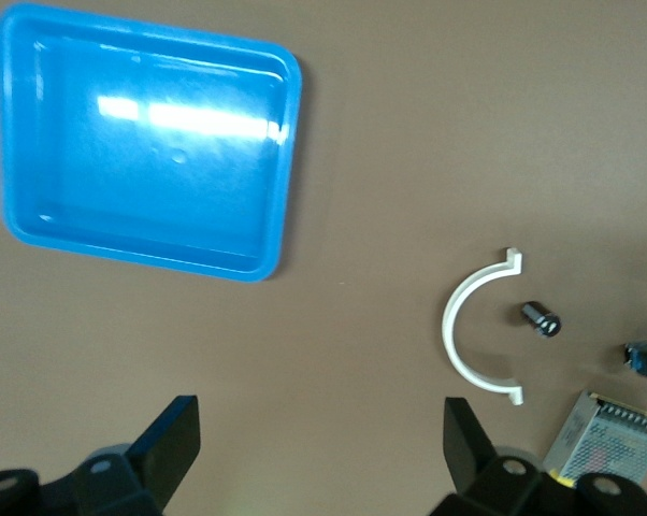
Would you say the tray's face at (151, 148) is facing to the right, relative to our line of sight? no
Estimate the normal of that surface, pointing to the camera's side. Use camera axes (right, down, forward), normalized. x=-0.10, y=0.21, z=-0.97
